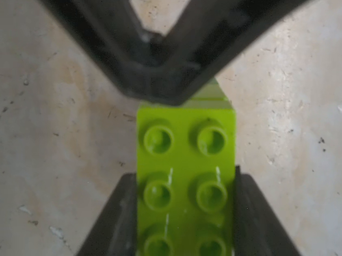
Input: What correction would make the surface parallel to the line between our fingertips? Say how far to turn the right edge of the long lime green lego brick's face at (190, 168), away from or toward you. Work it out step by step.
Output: Normal (right, down, forward): [-0.07, 0.23, -0.97]
Line between the fingertips: [1.00, 0.00, -0.03]
Result: turn it 2 degrees away from me
